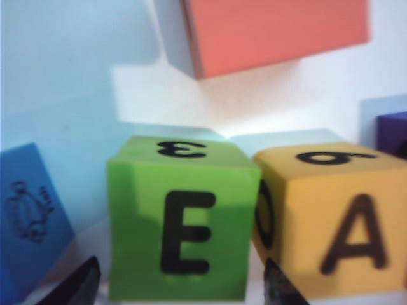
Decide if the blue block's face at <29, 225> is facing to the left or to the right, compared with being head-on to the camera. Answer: right
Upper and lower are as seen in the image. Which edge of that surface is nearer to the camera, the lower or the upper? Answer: lower
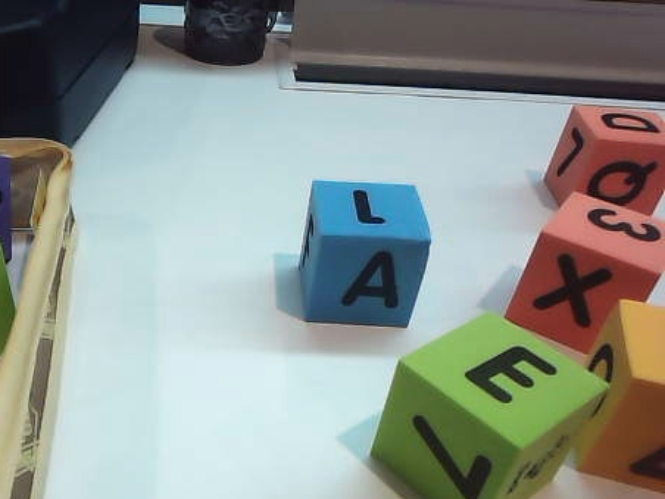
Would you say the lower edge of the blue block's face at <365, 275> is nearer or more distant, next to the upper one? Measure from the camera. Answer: more distant
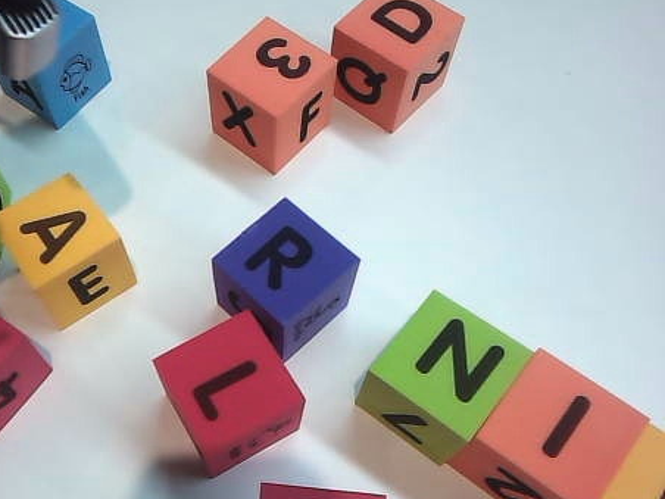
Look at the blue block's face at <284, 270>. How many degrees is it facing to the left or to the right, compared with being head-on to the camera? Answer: right by 1°
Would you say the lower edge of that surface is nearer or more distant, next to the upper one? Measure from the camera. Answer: nearer
